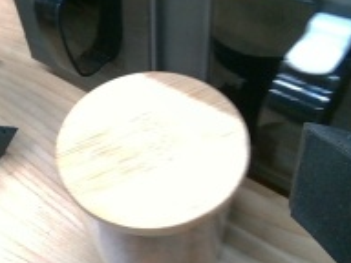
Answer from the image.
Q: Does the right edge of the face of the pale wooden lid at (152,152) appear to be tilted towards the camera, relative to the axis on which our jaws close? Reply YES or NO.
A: YES
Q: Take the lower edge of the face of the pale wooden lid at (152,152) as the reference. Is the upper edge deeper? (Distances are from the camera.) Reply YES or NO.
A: YES
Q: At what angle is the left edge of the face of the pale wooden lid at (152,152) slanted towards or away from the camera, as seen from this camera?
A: Away by 5°
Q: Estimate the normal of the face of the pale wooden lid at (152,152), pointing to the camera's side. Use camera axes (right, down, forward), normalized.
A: x=-0.03, y=-0.59, z=-0.81
